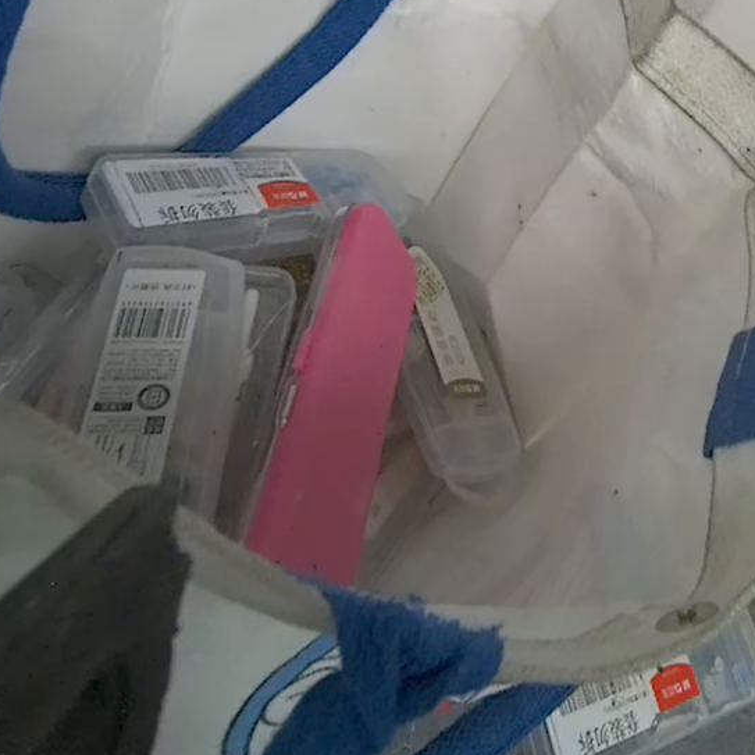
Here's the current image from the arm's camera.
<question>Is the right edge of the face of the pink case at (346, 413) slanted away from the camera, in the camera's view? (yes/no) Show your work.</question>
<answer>Normal (right, down, forward): [0.80, -0.21, -0.56]
Result: Yes</answer>
